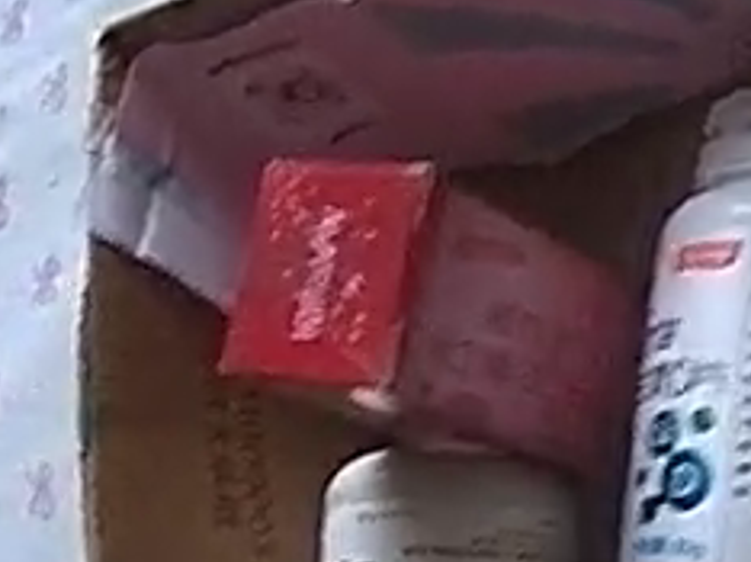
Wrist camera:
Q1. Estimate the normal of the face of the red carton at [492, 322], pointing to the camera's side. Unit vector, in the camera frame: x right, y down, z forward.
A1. (0.77, 0.03, -0.63)

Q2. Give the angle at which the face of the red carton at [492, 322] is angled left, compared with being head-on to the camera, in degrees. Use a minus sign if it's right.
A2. -54

